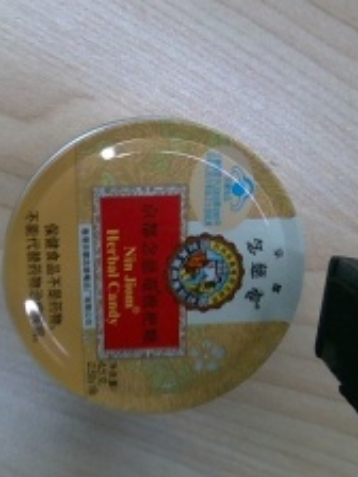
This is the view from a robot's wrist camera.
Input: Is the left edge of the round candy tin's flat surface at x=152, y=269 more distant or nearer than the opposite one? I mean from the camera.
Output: Nearer
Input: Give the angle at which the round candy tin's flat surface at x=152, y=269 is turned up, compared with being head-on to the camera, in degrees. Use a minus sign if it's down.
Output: -14
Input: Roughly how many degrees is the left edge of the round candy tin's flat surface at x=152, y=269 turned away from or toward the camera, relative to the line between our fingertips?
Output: 1° toward
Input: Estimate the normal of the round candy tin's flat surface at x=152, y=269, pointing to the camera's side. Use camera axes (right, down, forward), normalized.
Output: [0.19, 0.18, -0.96]
